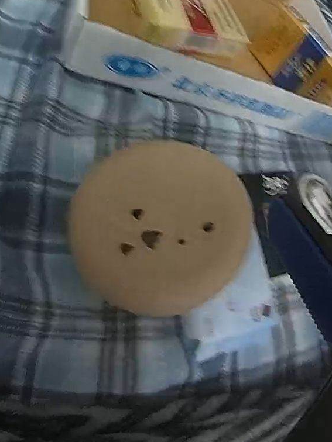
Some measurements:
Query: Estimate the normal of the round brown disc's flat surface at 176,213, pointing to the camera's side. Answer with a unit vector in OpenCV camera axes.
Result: (0.11, -0.30, -0.95)
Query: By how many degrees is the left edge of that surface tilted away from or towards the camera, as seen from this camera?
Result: 8 deg towards the camera
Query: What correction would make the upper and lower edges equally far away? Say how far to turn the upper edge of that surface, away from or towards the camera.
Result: turn it 19 deg towards the camera
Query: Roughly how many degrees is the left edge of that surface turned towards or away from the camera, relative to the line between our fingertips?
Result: 1 deg away from the camera
